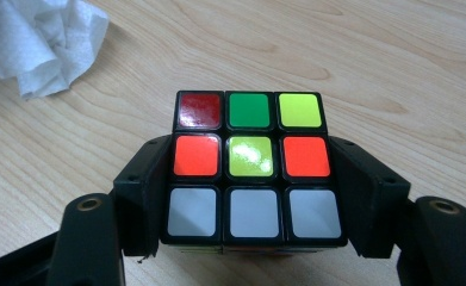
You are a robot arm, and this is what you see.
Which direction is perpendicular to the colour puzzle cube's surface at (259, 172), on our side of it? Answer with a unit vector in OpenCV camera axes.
(0.06, -0.46, -0.88)
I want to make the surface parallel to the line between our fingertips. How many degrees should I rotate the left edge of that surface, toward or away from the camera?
Turn it 1 degree away from the camera
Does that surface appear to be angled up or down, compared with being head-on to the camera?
Up
